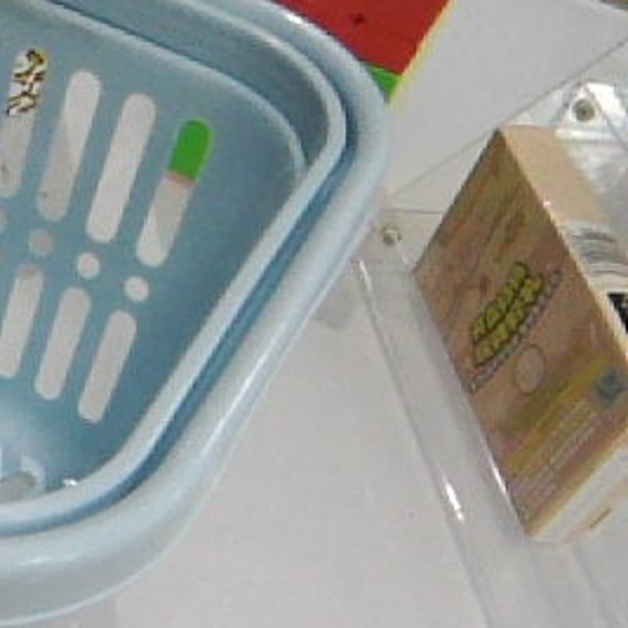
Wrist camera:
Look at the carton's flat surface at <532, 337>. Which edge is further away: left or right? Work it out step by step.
Normal (right, down, forward): x=-0.90, y=-0.09, z=-0.43
Result: left
